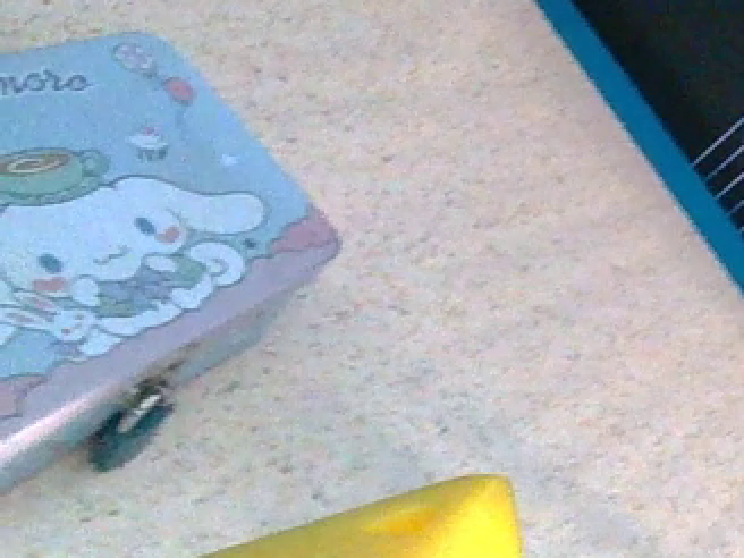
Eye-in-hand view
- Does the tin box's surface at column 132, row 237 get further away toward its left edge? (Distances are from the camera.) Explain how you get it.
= Normal (right, down, forward): (0.45, -0.51, -0.73)
Result: No.
